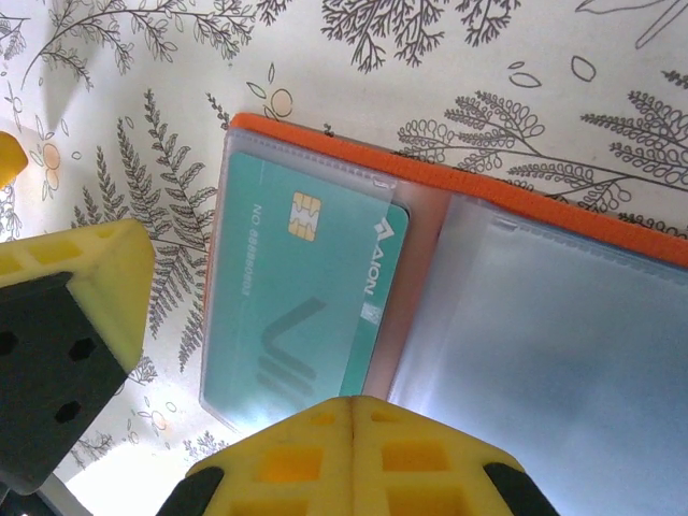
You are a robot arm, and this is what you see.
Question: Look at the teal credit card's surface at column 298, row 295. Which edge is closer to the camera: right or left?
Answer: The right edge.

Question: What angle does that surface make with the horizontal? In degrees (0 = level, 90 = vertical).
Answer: 0°.

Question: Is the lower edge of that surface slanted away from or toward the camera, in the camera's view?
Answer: Away from the camera.

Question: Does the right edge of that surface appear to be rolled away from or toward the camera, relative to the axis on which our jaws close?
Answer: Toward the camera.

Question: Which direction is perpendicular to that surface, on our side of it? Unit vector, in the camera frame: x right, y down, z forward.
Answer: x=-0.50, y=0.21, z=-0.84

